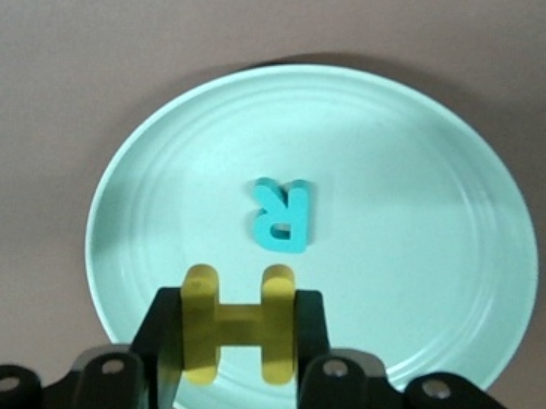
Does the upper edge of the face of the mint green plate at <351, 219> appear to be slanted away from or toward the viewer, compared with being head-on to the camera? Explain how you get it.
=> Normal (right, down, forward): x=-0.12, y=0.45, z=-0.88
Result: toward
